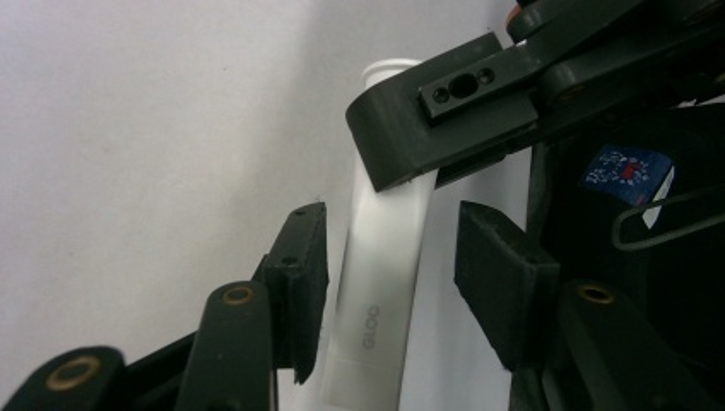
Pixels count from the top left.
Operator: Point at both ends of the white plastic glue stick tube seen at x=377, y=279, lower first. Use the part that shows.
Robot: x=357, y=410 and x=396, y=161
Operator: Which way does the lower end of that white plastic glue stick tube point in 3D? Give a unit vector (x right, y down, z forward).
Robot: [-0.16, 0.98, -0.08]
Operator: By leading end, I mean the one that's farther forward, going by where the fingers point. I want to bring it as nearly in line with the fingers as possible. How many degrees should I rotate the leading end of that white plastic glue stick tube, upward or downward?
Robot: turn it down by 68 deg
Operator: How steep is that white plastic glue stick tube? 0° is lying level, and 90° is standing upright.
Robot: 11 deg
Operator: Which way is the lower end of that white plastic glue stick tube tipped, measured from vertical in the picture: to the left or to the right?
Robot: left
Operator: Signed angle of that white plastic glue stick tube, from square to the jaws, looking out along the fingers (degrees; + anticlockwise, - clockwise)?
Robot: -10
